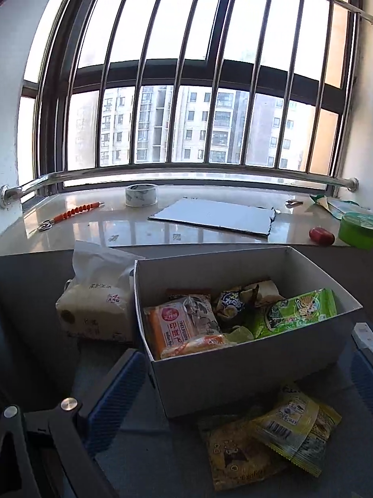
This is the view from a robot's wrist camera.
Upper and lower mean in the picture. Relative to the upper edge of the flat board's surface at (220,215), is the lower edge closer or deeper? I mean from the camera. Closer
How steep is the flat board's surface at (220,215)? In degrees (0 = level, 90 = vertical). 1 degree
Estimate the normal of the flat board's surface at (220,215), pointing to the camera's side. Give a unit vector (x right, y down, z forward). [-0.01, -0.90, -0.43]
